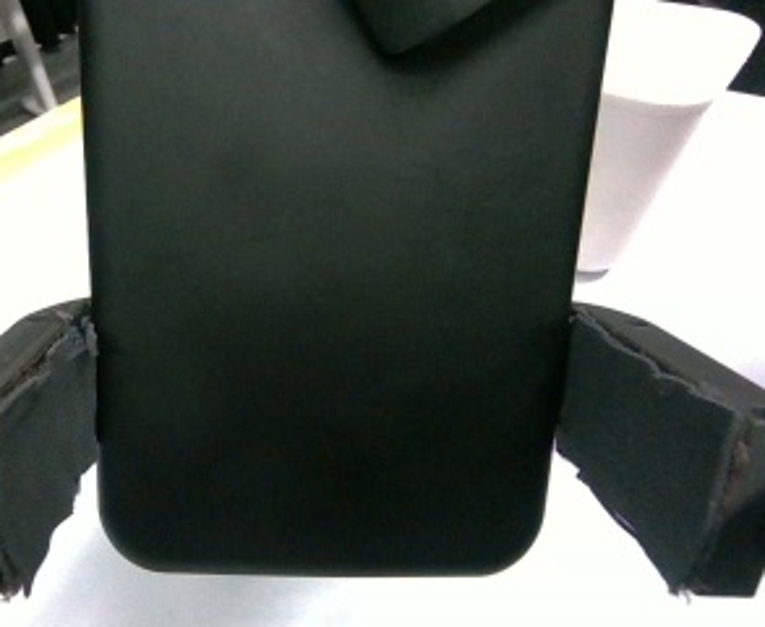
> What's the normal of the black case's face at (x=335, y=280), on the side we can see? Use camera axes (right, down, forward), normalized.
x=0.17, y=0.13, z=-0.98
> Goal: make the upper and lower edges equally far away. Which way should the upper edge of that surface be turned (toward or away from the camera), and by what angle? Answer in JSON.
{"turn": "away", "degrees": 4}
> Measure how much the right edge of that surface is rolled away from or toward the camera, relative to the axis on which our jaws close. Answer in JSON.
{"direction": "toward", "degrees": 1}
